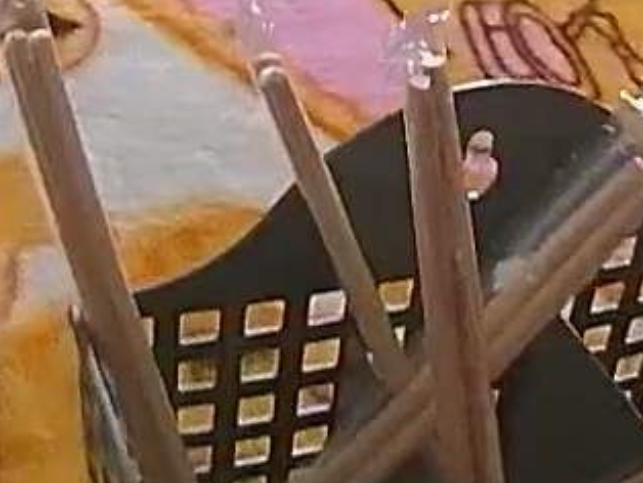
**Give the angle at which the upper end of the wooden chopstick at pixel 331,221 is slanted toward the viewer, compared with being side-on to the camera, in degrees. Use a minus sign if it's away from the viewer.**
27

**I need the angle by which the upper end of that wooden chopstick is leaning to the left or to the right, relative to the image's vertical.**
22 degrees left

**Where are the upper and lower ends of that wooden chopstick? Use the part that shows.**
265,56 and 400,384

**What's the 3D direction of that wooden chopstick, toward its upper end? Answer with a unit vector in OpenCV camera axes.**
[-0.34, -0.82, -0.46]

